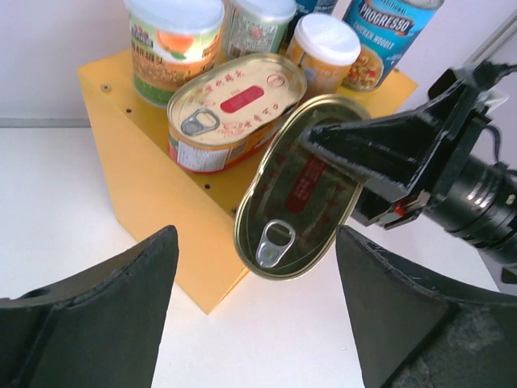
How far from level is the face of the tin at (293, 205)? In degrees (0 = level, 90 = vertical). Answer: 19 degrees
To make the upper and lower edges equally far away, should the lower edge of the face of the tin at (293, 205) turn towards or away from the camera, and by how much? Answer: turn it away from the camera by 17 degrees
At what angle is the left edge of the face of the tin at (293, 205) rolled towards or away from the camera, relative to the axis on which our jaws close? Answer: 0 degrees
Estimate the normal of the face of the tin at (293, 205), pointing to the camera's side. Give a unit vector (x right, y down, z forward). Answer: [0.00, -0.32, -0.95]
